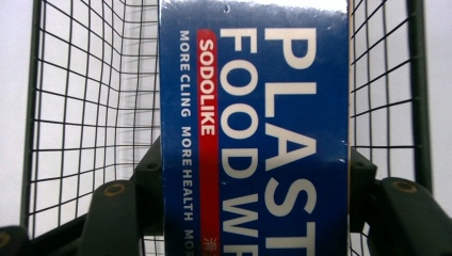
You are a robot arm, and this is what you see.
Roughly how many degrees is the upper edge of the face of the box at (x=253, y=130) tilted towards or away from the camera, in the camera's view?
6° towards the camera
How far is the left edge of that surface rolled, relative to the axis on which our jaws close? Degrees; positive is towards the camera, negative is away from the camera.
-1
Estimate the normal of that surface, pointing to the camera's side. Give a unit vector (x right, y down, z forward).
x=-0.02, y=0.09, z=-1.00
